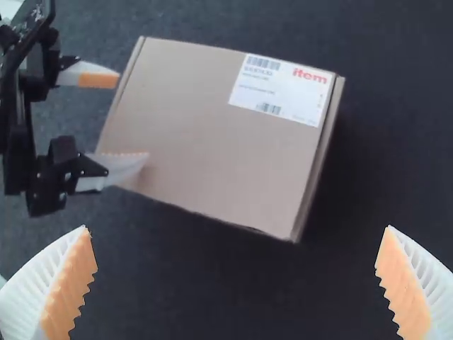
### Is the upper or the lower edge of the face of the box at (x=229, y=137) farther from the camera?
upper

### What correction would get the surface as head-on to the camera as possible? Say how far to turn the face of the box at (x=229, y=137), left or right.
turn it 16° right

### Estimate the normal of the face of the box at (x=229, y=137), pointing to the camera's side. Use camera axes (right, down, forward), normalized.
[-0.28, -0.18, -0.94]

